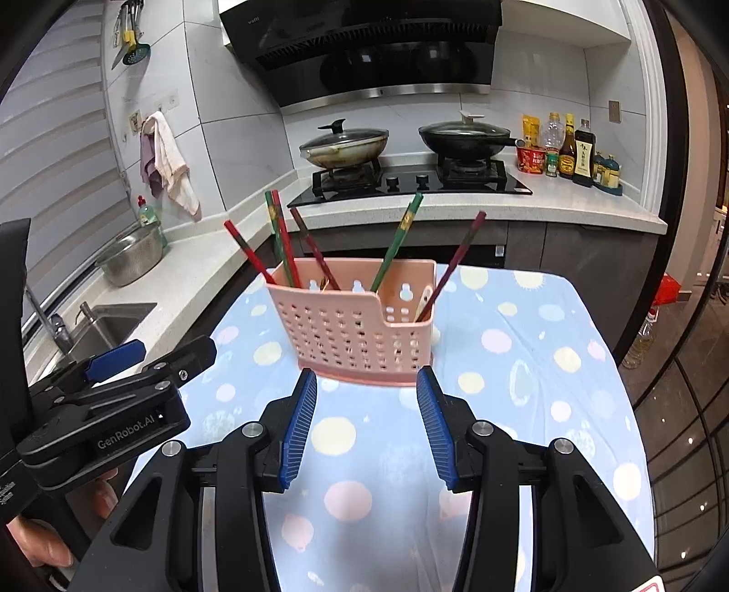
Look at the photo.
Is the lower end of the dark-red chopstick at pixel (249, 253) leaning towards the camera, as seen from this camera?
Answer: No
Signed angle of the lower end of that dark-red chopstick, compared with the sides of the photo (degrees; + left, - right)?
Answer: -37
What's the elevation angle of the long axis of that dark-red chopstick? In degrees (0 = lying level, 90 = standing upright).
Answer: 70°
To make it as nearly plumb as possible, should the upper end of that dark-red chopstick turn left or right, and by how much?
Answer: Turn it right by 16°
